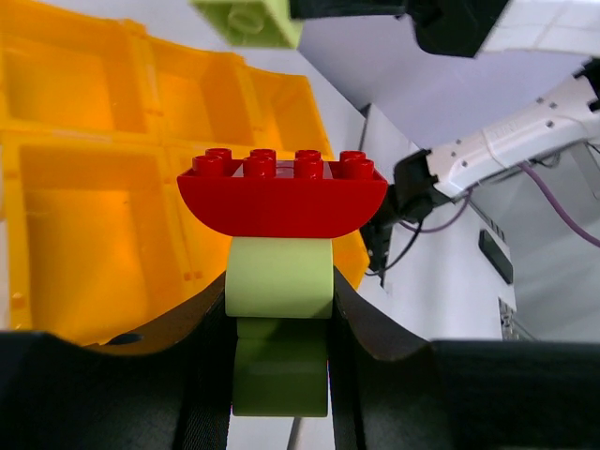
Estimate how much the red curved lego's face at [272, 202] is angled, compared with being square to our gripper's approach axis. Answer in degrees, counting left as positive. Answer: 1
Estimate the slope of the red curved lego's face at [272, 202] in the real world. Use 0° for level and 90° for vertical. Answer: 64 deg.
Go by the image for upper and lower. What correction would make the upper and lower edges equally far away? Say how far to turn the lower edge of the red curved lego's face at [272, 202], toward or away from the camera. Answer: Turn it 22 deg toward the camera.
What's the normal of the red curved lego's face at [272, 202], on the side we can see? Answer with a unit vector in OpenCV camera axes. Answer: x=-0.02, y=0.43, z=-0.90
